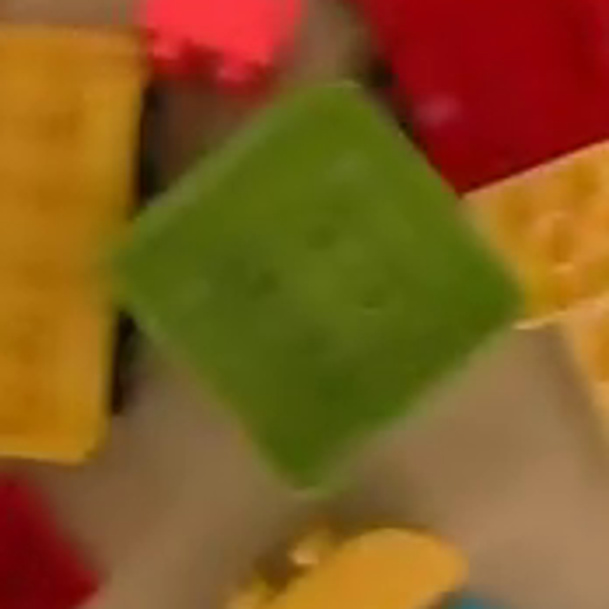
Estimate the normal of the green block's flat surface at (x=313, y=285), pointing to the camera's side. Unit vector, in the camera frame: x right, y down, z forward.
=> [0.01, -0.09, -1.00]
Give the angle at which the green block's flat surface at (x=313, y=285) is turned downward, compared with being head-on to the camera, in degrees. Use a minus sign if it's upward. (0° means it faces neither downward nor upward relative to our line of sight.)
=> -6
